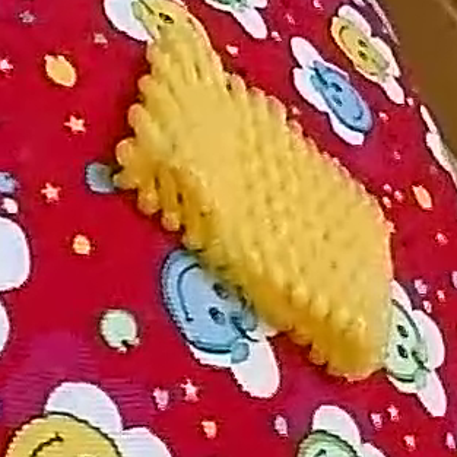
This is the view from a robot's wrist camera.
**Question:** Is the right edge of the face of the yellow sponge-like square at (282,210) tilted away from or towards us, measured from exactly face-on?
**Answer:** away

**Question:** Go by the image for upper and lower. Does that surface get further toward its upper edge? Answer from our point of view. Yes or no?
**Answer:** yes

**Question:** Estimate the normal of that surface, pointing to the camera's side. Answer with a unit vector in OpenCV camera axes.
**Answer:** x=0.61, y=-0.51, z=-0.61

